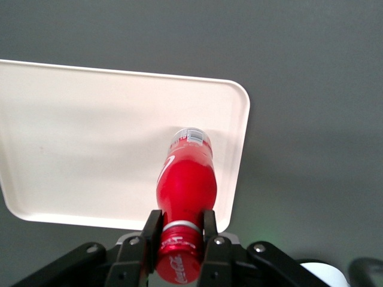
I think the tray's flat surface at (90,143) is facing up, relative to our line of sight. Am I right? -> No
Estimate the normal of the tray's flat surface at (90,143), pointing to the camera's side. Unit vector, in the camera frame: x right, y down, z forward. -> x=-0.04, y=0.38, z=-0.92
